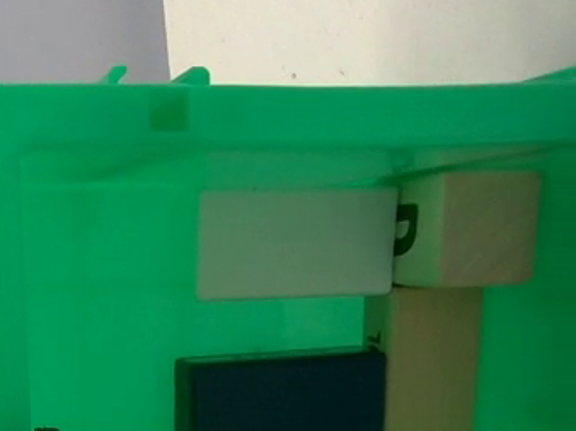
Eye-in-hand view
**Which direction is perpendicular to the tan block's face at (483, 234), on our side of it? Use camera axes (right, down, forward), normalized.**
(0.36, 0.07, -0.93)

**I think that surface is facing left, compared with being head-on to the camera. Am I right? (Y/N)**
N

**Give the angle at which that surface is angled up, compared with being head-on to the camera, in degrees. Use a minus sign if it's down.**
-8

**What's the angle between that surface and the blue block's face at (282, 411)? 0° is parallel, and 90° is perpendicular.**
6°

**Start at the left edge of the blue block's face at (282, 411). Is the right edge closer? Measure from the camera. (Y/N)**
N

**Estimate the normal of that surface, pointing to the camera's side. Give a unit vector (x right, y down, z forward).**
(0.36, -0.03, -0.93)

